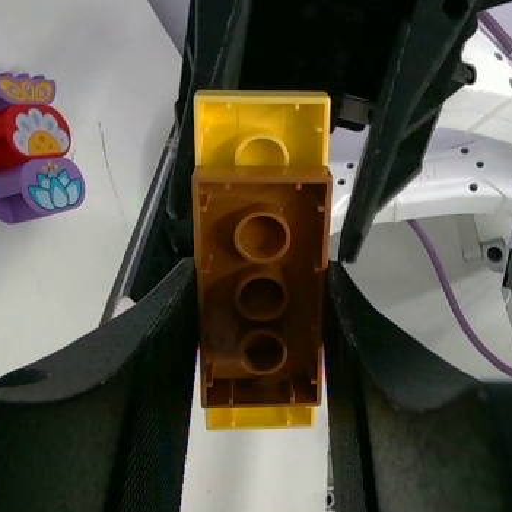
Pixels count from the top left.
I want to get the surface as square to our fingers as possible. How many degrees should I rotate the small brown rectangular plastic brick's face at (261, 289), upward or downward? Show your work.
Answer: Normal (right, down, forward): (0.05, 0.37, -0.93)
Fingers: (0.04, -0.83, 0.56)
Result: turn it down by 34 degrees
